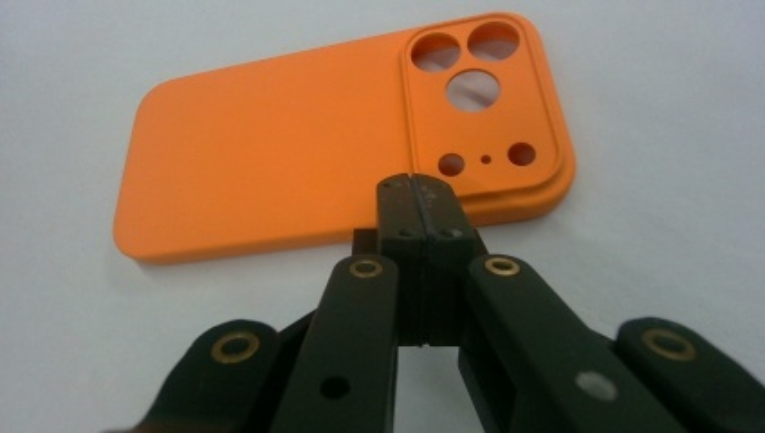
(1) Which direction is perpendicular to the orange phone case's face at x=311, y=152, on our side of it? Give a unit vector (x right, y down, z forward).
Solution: (-0.20, -0.34, -0.92)
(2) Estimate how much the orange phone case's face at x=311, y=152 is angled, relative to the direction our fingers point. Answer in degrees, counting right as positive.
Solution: -16
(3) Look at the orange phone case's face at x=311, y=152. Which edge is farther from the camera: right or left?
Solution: The left edge
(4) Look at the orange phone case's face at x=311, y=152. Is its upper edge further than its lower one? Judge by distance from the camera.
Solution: Yep
